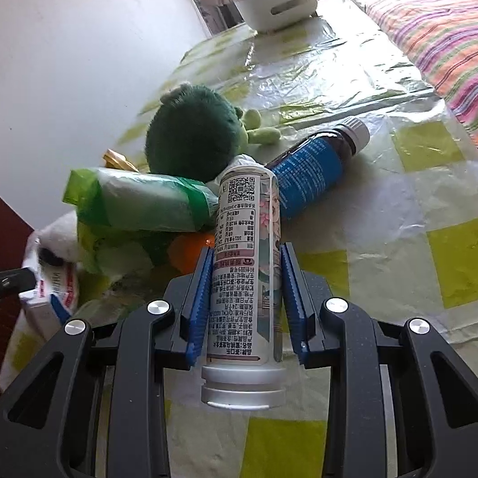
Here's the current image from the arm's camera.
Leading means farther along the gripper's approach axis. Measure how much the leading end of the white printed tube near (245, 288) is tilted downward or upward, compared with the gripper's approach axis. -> upward by 40 degrees
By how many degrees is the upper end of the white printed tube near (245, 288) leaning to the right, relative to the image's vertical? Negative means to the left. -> 2
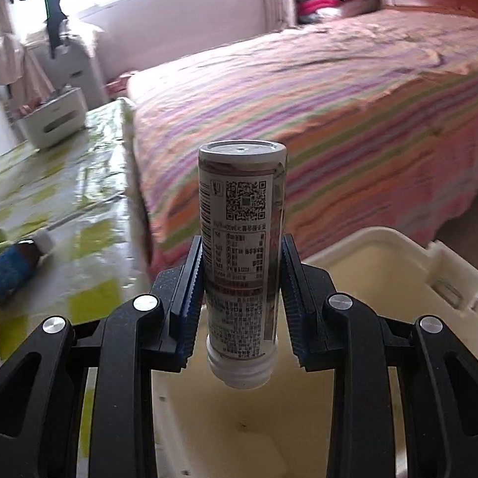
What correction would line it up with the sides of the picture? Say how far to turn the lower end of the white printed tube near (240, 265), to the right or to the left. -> turn it to the left by 1 degree
